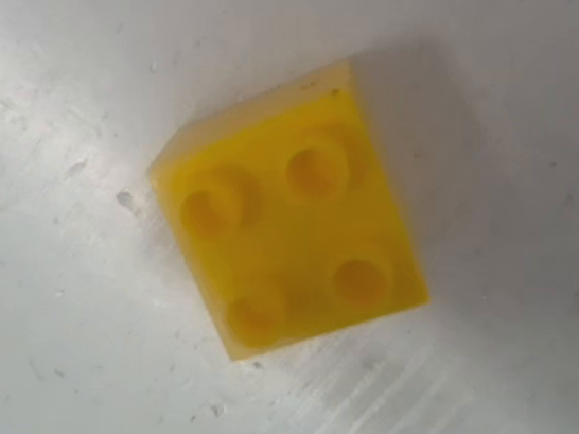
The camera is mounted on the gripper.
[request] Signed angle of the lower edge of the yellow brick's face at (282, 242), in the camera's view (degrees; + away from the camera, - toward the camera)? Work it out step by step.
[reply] Normal (right, down, forward): [0.10, 0.36, -0.93]
Result: 23
